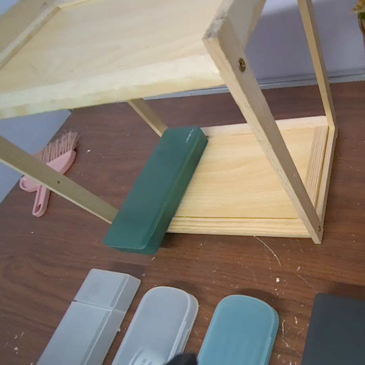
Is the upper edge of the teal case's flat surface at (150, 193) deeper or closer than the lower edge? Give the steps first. Normal (right, down, forward): [-0.60, -0.57, -0.57]
Result: deeper
